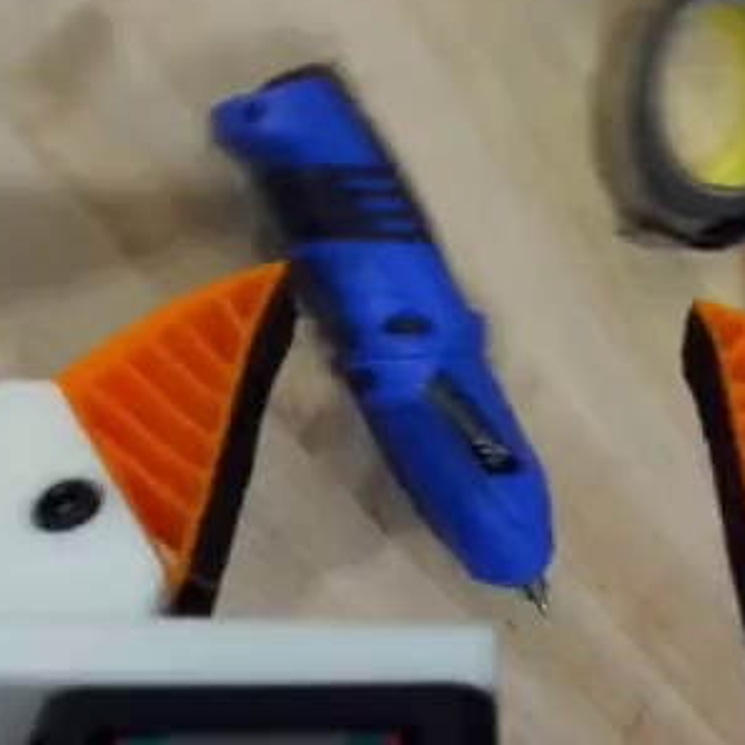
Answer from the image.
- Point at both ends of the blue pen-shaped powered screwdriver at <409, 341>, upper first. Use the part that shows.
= <280, 75> and <540, 613>
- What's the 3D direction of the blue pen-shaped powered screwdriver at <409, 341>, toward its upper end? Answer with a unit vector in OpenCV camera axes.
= [-0.43, -0.85, -0.31]
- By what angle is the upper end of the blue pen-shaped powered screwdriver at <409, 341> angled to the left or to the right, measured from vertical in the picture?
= left by 26 degrees
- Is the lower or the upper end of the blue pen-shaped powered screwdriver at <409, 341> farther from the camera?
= lower
